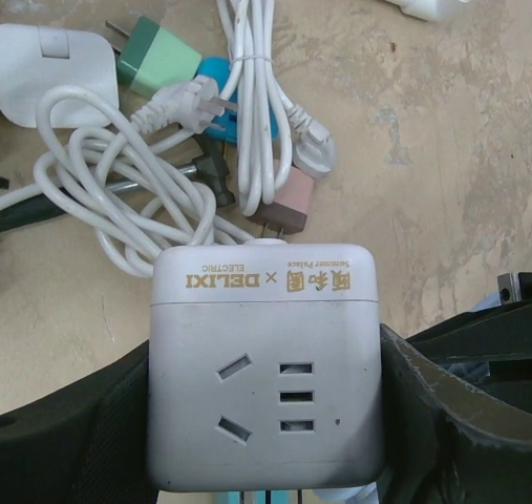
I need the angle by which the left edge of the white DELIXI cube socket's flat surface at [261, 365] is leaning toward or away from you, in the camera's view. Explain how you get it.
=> Normal (right, down, forward): x=-0.04, y=-0.20, z=-0.98
Result: 3° away
